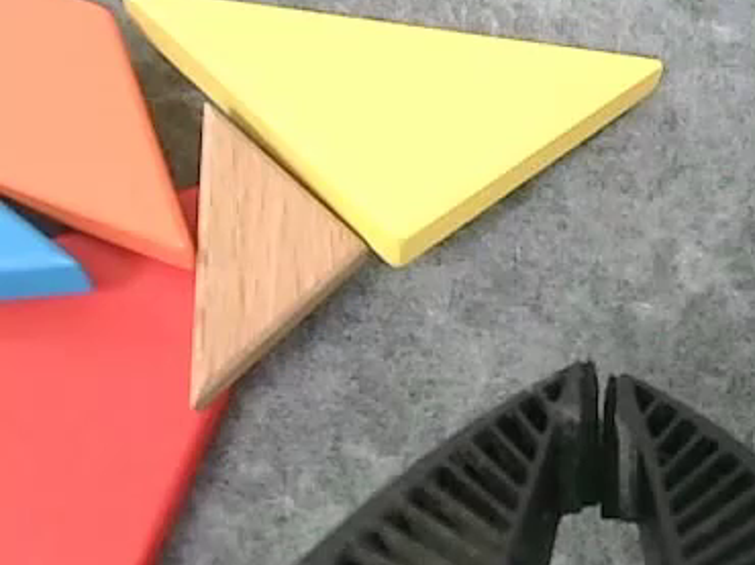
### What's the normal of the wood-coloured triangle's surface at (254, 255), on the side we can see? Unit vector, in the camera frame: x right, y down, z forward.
x=0.04, y=-0.27, z=-0.96

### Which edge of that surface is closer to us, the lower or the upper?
lower

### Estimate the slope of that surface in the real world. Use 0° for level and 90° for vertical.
4 degrees

